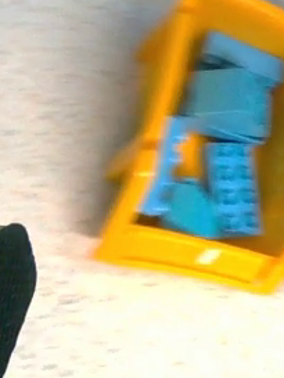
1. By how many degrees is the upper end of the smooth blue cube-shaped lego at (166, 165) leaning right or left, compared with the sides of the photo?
15° right
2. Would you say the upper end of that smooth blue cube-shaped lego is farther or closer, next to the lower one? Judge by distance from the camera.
Farther
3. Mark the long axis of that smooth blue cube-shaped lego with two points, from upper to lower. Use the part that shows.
(180, 116) and (152, 216)
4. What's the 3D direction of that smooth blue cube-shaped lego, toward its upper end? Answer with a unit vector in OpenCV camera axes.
[0.25, -0.93, 0.26]
